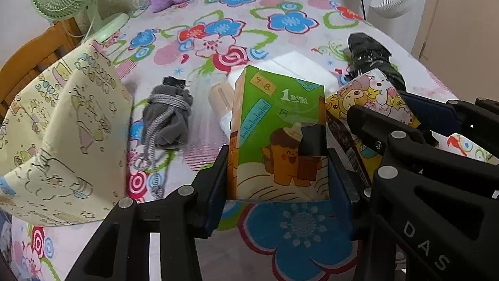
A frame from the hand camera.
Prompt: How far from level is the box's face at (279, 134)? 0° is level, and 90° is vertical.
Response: 27°.

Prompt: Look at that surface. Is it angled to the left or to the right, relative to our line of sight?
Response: To the right.

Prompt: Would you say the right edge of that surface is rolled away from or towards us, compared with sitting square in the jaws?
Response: Away from us.

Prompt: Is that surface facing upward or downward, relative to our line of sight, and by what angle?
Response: 18° upward.

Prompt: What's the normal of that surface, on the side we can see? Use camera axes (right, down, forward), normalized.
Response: (0.21, -0.26, -0.94)

